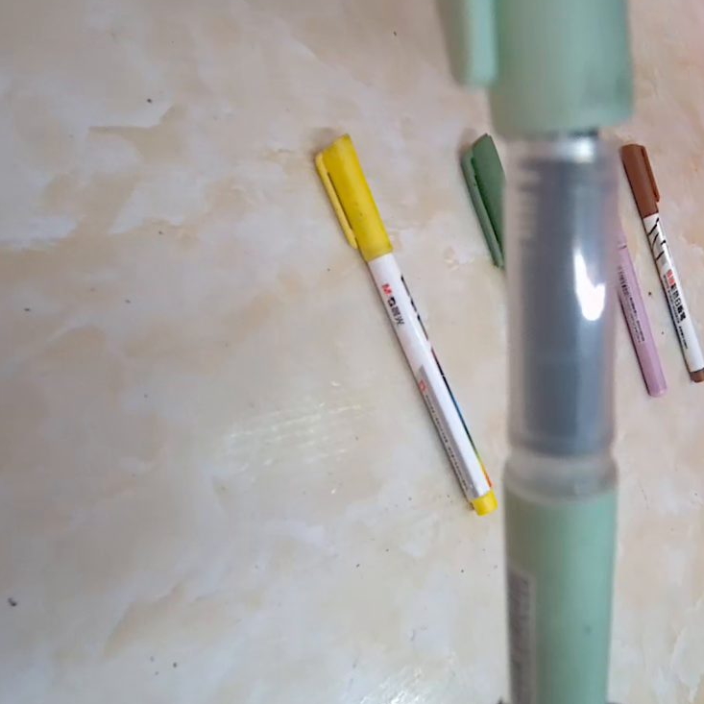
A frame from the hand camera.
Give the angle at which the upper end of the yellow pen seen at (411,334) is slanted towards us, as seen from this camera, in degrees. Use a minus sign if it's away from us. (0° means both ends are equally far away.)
4
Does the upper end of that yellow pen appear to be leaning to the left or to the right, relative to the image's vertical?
left
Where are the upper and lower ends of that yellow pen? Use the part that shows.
(328,141) and (488,513)
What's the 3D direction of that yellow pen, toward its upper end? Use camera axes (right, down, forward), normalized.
[-0.42, -0.91, -0.05]
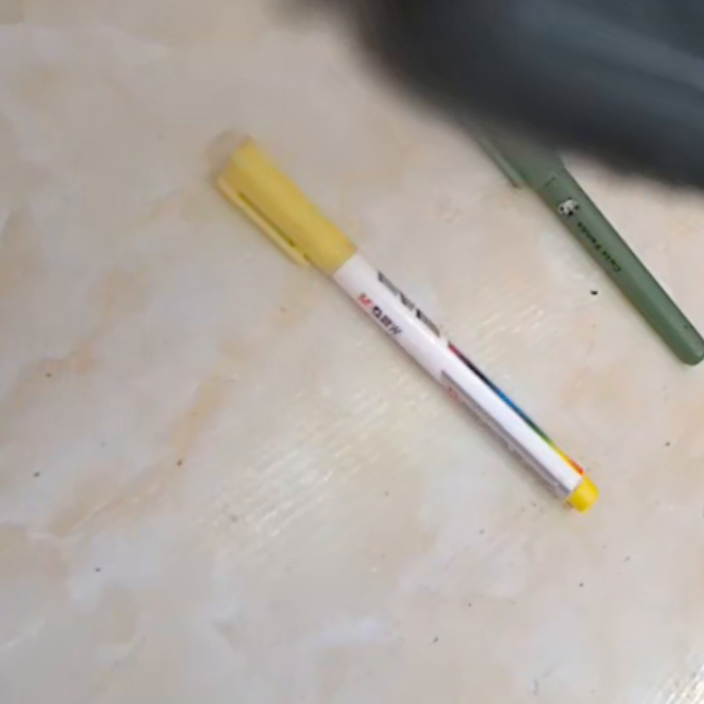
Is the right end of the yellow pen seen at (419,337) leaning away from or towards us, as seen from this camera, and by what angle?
away by 3 degrees
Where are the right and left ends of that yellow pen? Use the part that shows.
(594,501) and (226,157)
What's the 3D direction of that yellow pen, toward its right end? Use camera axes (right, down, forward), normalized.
[0.72, 0.69, 0.01]
